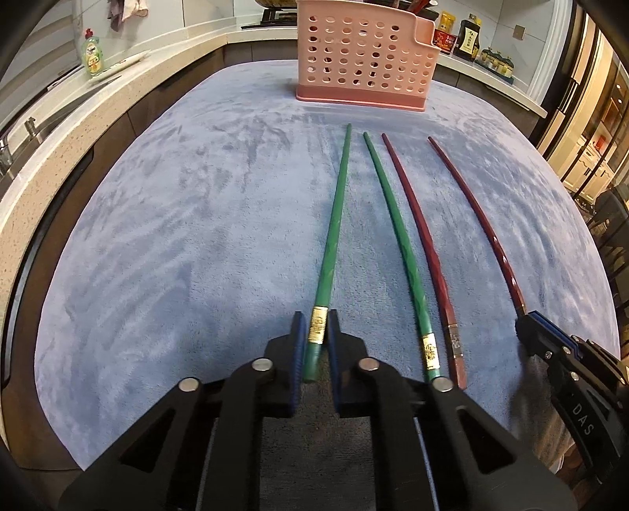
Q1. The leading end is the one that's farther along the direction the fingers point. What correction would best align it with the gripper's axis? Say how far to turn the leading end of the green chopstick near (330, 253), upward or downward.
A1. turn it 42 deg down

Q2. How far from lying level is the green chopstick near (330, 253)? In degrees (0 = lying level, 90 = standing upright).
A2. 1 deg

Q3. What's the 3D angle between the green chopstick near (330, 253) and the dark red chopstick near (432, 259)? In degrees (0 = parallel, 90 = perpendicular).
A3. 11 deg

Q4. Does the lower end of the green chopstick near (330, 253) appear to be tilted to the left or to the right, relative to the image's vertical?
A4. left

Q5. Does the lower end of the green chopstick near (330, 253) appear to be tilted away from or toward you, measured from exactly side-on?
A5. toward

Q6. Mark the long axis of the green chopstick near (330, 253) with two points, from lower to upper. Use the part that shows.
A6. (307, 382) and (349, 123)

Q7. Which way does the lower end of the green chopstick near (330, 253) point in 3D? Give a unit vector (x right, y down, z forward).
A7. x=-0.17, y=0.83, z=-0.53

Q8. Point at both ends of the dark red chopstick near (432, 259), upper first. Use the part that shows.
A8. (382, 133) and (459, 390)

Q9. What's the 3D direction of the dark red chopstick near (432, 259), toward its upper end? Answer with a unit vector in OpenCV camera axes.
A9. x=-0.03, y=-0.85, z=0.53

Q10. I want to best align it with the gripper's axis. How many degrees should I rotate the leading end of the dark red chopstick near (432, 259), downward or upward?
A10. turn it 42 deg down

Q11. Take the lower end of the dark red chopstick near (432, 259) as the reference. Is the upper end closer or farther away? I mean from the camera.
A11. farther away

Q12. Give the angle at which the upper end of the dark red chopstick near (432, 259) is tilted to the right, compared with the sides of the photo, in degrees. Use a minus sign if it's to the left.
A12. -17

